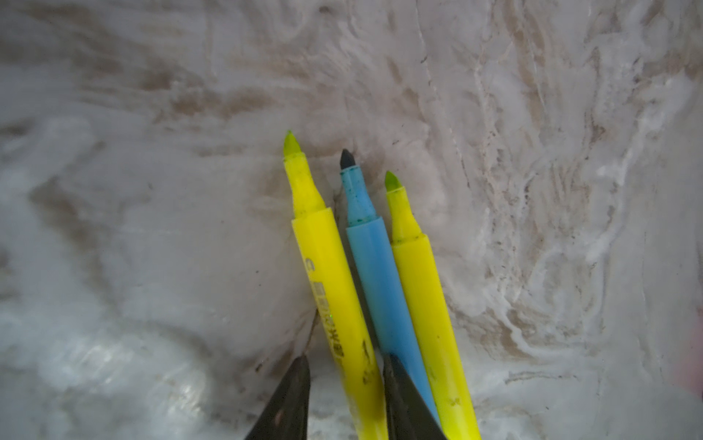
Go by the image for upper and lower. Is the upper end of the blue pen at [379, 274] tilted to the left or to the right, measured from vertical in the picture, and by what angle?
17° left
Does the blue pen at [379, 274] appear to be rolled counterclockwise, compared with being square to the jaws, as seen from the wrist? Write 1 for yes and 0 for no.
1
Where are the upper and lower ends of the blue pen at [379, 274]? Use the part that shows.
[340, 151] and [426, 426]
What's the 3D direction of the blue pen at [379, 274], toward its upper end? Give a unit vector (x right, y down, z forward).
[-0.32, -0.95, -0.04]
